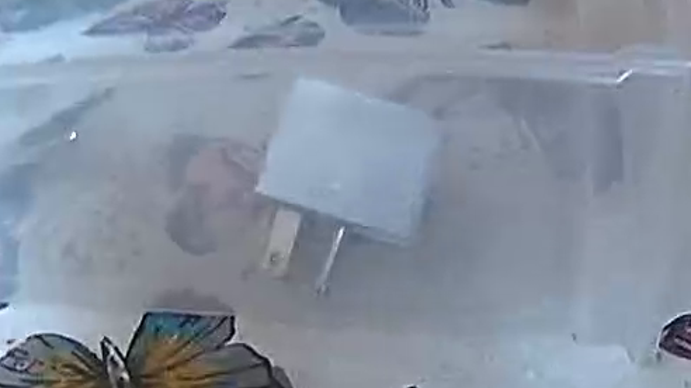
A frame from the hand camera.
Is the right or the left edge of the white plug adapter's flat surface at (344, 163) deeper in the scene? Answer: The left edge.
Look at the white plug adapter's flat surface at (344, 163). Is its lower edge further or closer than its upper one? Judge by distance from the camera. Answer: Further.
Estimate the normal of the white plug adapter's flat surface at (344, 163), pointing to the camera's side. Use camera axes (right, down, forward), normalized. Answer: x=-0.19, y=0.67, z=-0.71
